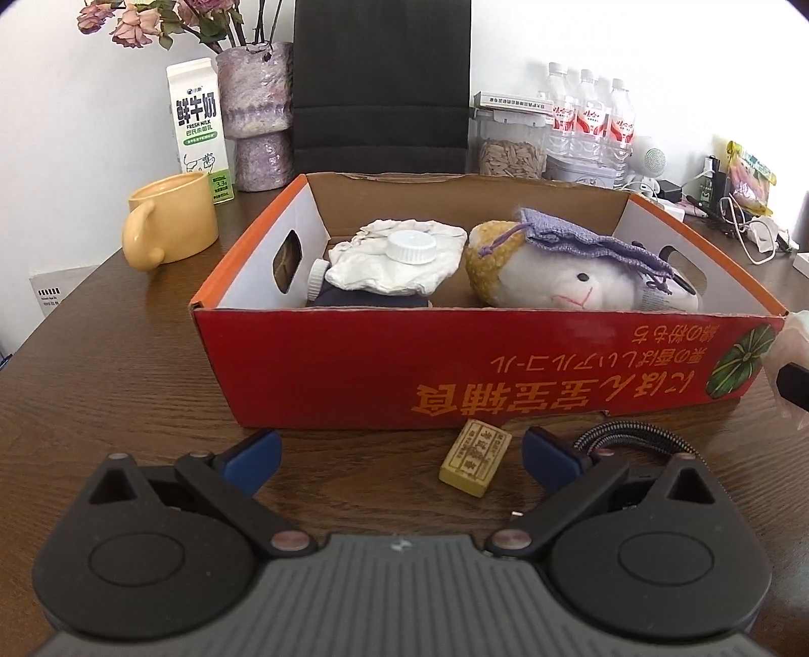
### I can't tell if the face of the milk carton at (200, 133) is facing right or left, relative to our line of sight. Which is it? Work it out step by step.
Normal (right, down, forward): x=0.61, y=0.45, z=-0.65
Result: right

